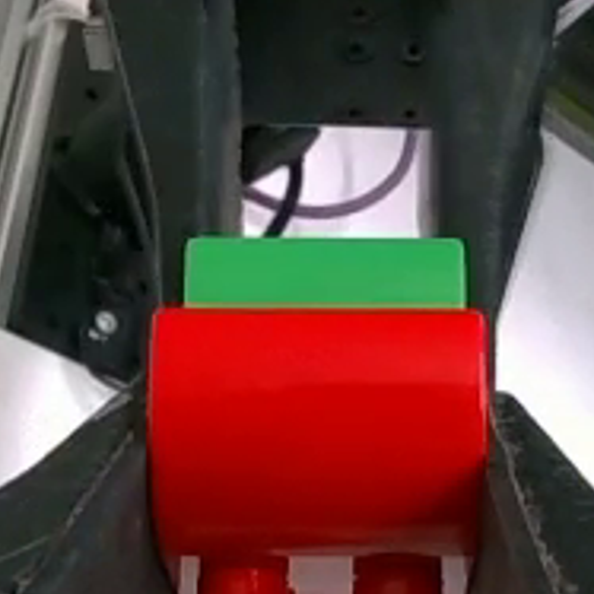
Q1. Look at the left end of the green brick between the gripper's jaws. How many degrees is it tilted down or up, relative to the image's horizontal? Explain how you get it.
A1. Ends: left 186,271; right 465,276
Result: 1° up

